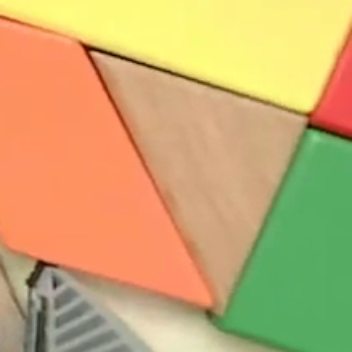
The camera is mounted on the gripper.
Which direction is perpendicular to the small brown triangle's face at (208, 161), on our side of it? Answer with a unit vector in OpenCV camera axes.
(0.25, 0.24, -0.94)
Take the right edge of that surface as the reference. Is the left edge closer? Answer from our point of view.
yes
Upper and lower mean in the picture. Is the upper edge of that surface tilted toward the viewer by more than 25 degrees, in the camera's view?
no
